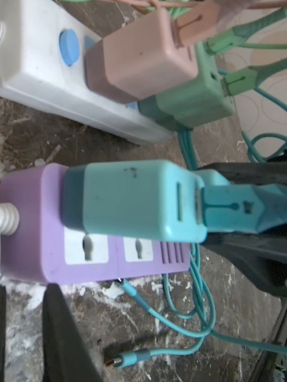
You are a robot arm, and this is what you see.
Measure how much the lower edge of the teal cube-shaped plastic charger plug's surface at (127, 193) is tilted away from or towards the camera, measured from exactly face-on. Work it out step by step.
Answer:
Normal (right, down, forward): x=-0.24, y=-0.07, z=-0.97
Result: 4 degrees towards the camera.
